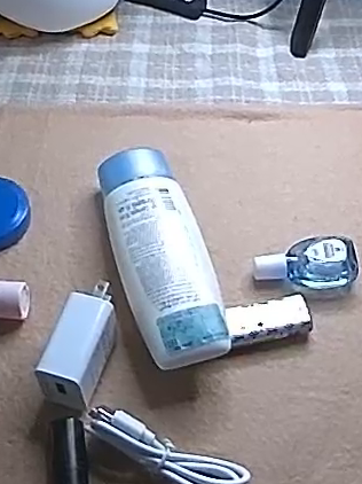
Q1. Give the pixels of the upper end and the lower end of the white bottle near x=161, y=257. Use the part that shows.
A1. x=126, y=149 and x=196, y=365

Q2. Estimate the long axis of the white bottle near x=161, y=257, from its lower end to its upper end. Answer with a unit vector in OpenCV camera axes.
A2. (-0.26, -0.75, 0.61)

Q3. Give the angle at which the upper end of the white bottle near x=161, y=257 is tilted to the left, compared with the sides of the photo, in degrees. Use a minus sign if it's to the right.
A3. 18

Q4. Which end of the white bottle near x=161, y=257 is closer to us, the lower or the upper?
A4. lower

